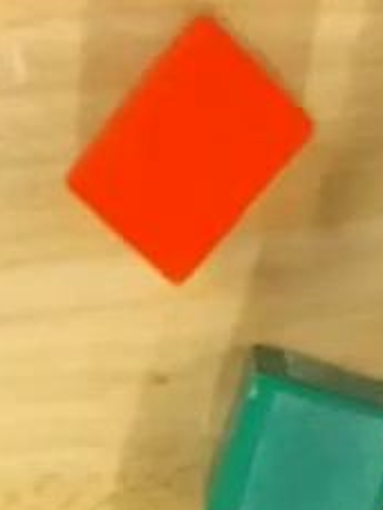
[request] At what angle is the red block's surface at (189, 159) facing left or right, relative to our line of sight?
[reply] 1 degree left
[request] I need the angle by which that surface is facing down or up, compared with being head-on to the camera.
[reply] 8 degrees down
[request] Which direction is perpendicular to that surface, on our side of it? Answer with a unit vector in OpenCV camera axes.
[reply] x=-0.02, y=0.19, z=-0.98
